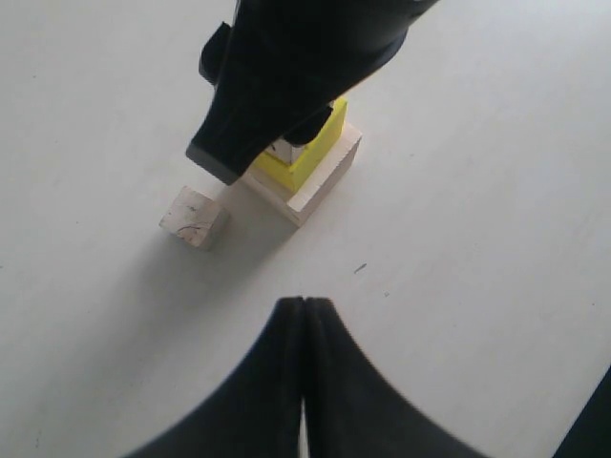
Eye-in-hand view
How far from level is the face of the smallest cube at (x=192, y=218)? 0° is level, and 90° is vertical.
1°.
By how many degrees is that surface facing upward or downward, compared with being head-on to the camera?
Up by 10°.
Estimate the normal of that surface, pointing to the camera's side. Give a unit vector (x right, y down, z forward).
(0.00, -0.15, -0.99)
